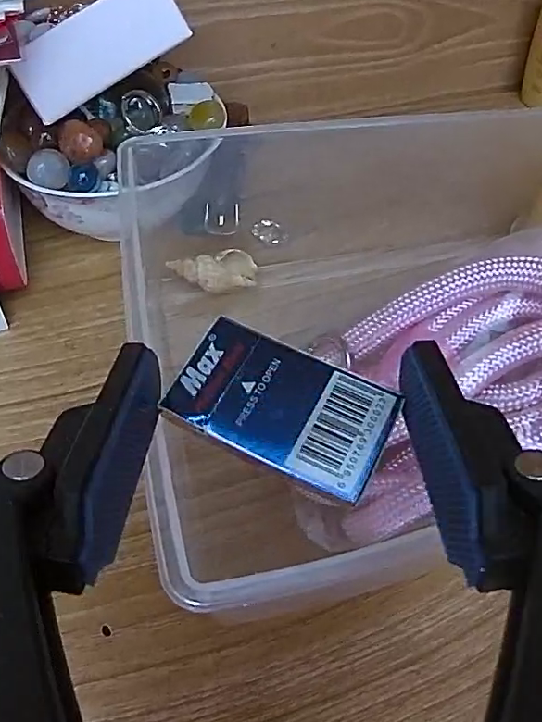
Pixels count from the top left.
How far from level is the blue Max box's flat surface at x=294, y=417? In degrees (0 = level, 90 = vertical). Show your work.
Normal (right, down, forward): (-0.01, -0.39, -0.92)
Up: (0.05, -0.57, -0.82)
Result: 12 deg
